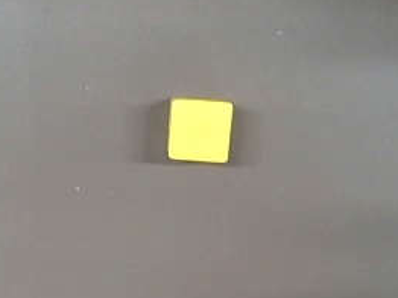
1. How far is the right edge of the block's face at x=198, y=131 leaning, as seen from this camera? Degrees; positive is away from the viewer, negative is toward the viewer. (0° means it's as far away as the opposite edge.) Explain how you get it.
Normal (right, down, forward): x=0.09, y=0.10, z=-0.99
Result: 5
